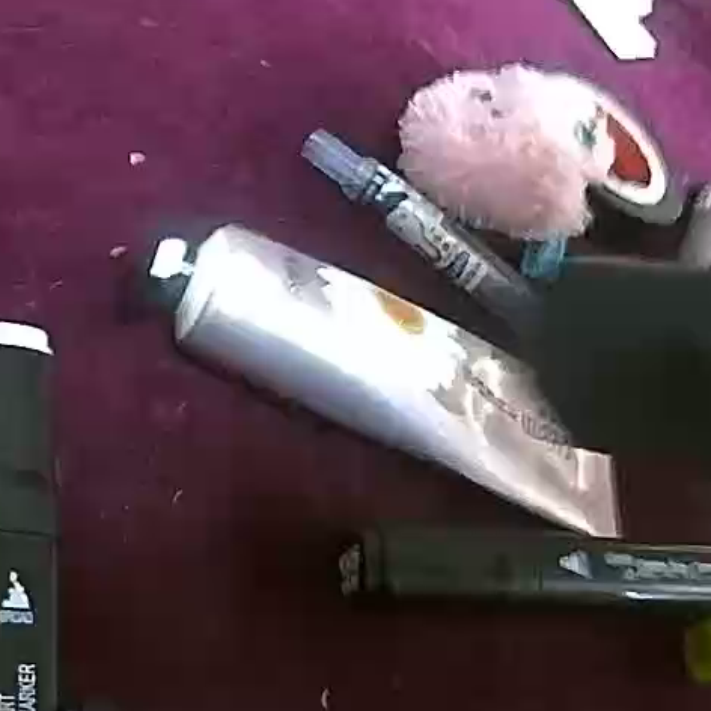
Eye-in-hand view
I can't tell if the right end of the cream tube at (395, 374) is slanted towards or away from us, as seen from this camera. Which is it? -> Away from us.
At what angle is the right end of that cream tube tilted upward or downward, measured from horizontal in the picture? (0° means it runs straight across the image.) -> 29° downward.
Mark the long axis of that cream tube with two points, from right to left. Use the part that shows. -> (627, 511) and (153, 252)
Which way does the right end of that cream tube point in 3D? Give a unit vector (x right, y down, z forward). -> [0.83, 0.42, 0.37]
